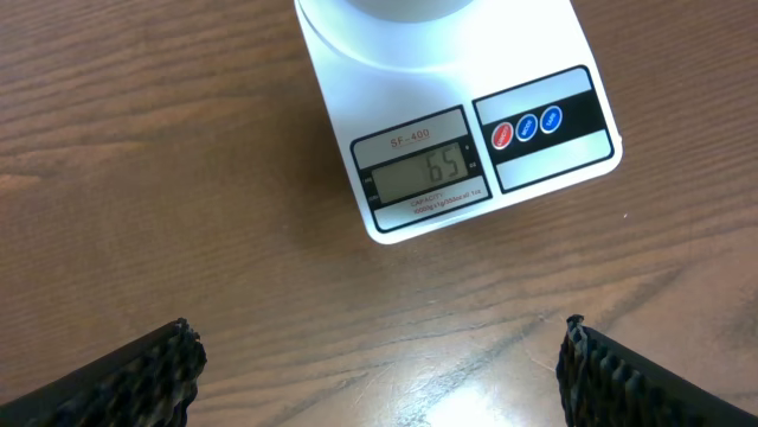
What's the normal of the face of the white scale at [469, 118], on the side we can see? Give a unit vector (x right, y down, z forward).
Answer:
[-0.04, 0.00, -1.00]
